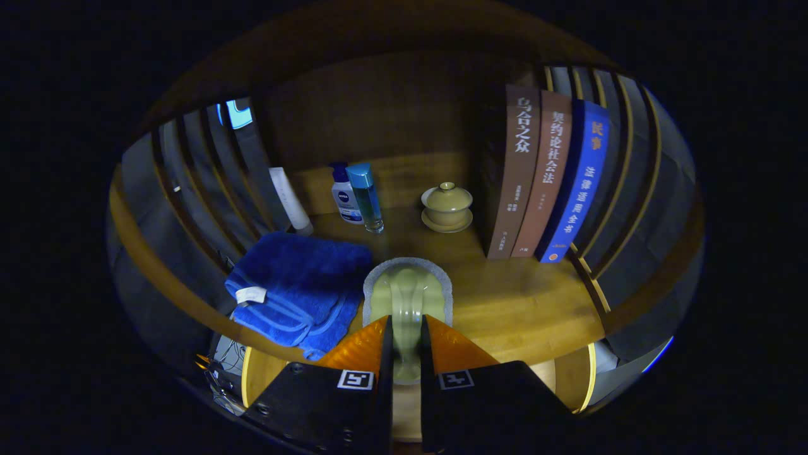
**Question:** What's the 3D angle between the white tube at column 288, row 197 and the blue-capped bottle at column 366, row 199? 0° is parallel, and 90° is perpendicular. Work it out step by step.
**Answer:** Ends: upper column 274, row 166; lower column 304, row 228
Axis, lower to upper (right, down, forward): [-0.14, -0.79, -0.60]
Other ends: upper column 356, row 164; lower column 377, row 233
Other axis, lower to upper: [-0.12, -0.74, -0.67]
Result: 5°

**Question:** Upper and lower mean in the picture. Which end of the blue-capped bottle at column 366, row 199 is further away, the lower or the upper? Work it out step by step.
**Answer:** Ends: upper column 356, row 164; lower column 377, row 233
Axis, lower to upper (right, down, forward): [-0.12, -0.74, -0.67]
Result: lower

